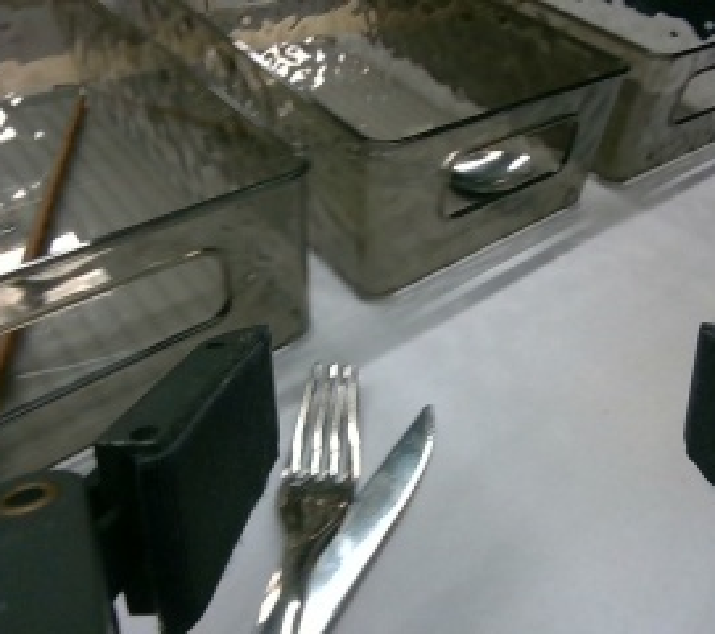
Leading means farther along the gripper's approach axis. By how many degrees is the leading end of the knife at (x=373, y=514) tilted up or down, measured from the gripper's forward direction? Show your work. Ends: upper (x=437, y=410); lower (x=300, y=633)
Axis, lower to upper (right, down, forward): x=0.52, y=-0.60, z=0.60
Fingers: x=0.13, y=-0.30, z=0.94
Result: 25° up.
